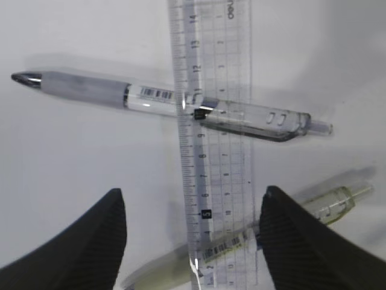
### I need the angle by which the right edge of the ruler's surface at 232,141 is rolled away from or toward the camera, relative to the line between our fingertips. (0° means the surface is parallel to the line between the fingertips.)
toward by 5°

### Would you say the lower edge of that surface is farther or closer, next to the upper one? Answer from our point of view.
farther

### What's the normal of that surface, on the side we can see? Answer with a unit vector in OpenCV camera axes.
x=-0.06, y=0.27, z=-0.96

